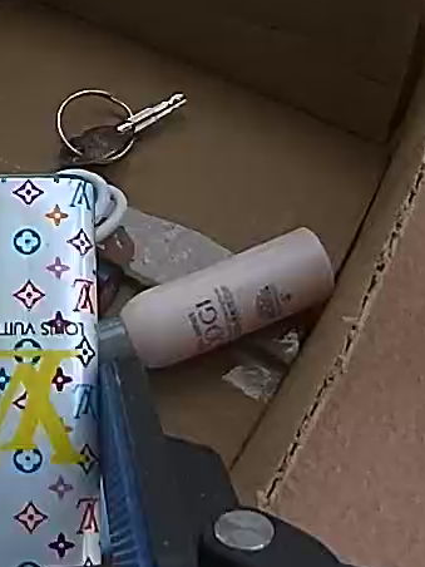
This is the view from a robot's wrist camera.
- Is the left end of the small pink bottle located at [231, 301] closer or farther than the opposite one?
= closer
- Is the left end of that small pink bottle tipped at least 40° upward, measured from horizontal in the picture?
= no
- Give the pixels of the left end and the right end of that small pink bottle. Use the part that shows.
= [131, 341] and [330, 258]
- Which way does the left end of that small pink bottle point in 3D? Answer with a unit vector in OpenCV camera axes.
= [-0.92, 0.37, -0.15]
